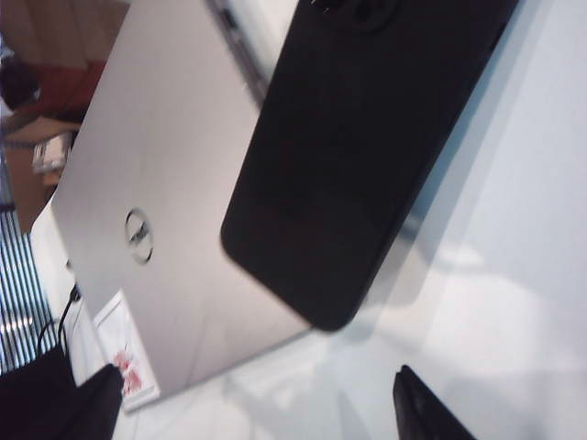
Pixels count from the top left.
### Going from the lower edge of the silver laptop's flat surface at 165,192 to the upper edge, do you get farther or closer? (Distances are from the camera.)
closer

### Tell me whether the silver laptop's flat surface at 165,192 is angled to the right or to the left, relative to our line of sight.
to the left

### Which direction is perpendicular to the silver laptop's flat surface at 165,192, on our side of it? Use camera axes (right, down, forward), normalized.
x=-0.69, y=0.17, z=-0.71

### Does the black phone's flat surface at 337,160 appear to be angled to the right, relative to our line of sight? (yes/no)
no

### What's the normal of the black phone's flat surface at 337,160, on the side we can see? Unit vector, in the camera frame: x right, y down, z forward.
x=-0.55, y=0.10, z=-0.83

